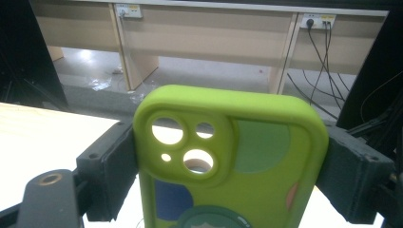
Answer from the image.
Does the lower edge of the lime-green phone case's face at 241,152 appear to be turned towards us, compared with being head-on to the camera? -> no
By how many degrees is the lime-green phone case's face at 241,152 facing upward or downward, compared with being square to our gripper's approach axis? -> 6° downward
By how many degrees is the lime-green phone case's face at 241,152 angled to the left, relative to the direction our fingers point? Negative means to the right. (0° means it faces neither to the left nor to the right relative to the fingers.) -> 8
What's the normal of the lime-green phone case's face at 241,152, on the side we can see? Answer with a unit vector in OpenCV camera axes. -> (-0.14, 0.39, -0.91)
